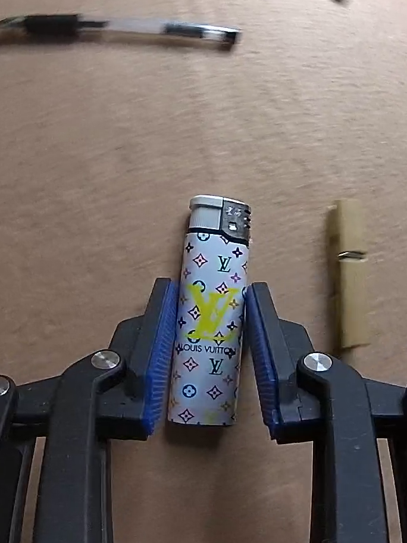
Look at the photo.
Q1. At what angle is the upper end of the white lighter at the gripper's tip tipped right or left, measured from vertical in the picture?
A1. Right by 4°.

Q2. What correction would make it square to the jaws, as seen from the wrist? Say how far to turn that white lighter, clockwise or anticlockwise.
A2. Turn it anticlockwise by 4°.

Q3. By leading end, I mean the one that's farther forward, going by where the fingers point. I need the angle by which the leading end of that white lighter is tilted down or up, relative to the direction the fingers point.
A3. Up by 52°.

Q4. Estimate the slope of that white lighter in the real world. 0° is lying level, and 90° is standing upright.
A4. 1°.

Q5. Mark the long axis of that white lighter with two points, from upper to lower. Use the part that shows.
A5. x=219, y=196 and x=204, y=427

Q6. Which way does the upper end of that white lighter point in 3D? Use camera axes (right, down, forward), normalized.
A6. x=0.07, y=-0.98, z=0.19

